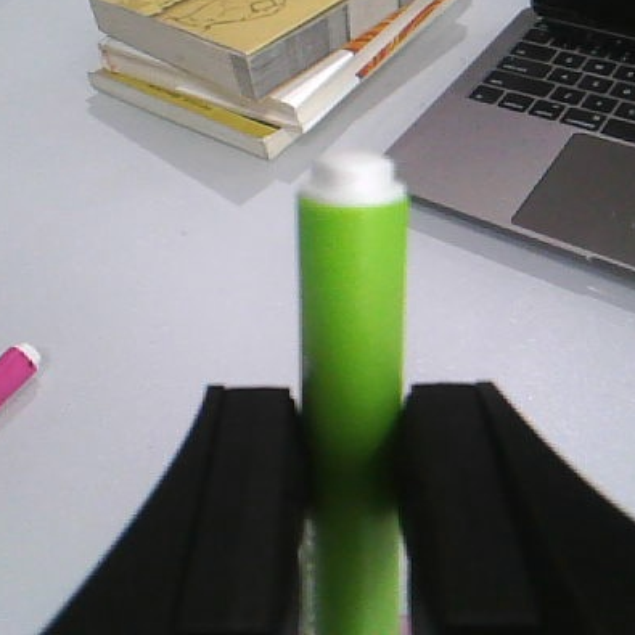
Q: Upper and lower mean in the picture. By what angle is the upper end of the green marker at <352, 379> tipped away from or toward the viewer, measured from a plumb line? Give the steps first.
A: Ends: upper <351, 153>; lower <352, 634>
Axis, lower to upper (right, down, forward): [-0.02, -0.91, -0.41]
Up: [-0.12, -0.64, -0.76]
Result: away from the viewer by 25 degrees
